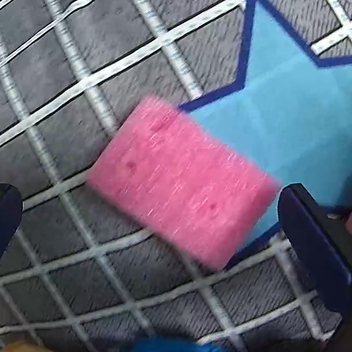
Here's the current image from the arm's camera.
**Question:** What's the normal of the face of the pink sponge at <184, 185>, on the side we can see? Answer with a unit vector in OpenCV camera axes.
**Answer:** [-0.11, 0.18, -0.98]

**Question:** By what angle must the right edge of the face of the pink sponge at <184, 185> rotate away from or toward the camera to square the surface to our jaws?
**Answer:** Turn it away from the camera by 12°

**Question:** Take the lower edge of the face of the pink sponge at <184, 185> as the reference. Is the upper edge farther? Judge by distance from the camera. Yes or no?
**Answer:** No

